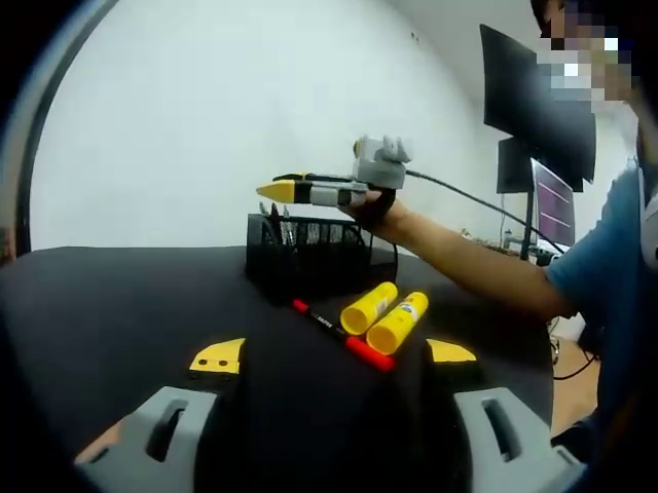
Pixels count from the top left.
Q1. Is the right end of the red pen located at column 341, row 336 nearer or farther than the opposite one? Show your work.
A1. Ends: right column 391, row 368; left column 293, row 300
Axis, left to right (right, down, forward): x=0.59, y=0.16, z=-0.79
Result: Nearer.

